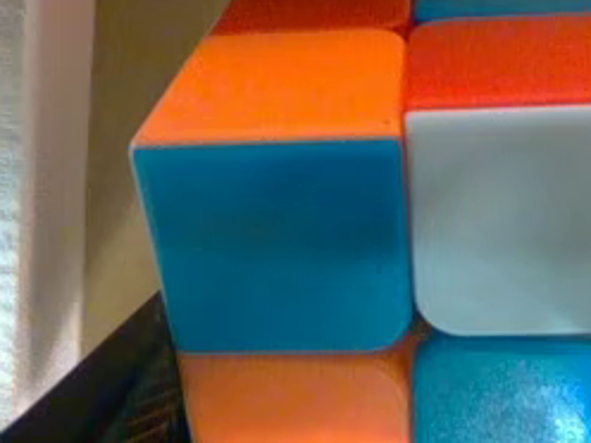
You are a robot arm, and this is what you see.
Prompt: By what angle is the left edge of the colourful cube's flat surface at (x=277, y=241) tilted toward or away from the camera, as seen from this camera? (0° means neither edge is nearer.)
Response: 12° away from the camera.

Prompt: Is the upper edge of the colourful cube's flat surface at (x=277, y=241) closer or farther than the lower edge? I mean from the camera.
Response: Closer.

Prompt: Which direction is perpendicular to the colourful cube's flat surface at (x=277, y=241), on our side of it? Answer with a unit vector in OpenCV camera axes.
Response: x=-0.16, y=0.51, z=-0.84

